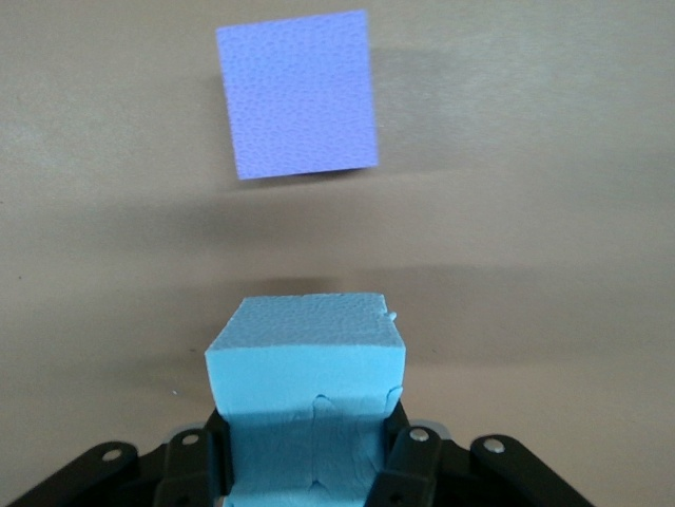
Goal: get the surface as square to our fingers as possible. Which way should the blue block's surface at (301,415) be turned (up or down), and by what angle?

Turn it up by 3 deg

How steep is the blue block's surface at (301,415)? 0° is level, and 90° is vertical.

5 deg

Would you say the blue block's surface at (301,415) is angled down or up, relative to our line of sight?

Down

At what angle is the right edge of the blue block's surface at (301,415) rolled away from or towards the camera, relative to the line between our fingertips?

Towards the camera by 1 deg

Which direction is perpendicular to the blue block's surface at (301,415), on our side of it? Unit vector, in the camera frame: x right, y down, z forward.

x=-0.01, y=0.16, z=-0.99

